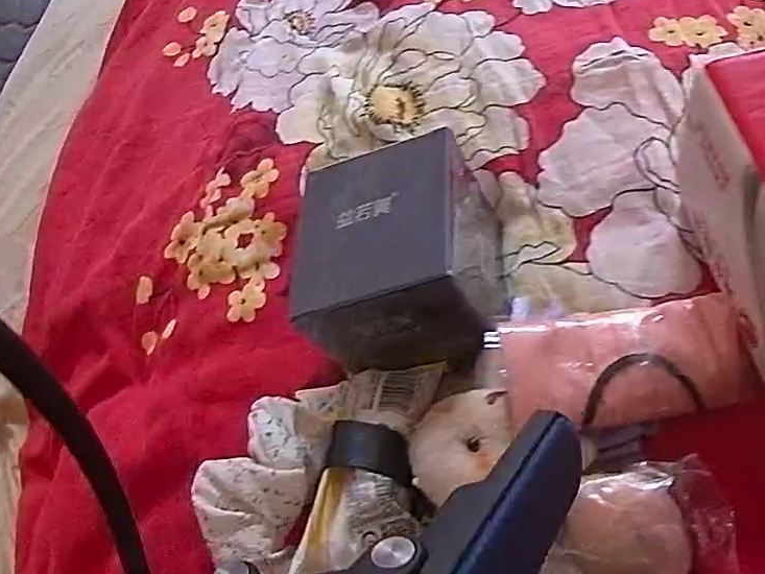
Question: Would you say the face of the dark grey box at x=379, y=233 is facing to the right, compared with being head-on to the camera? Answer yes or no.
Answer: no

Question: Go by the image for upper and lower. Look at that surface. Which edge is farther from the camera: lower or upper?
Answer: upper

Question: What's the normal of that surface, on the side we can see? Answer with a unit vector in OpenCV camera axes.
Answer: x=-0.48, y=-0.46, z=-0.75

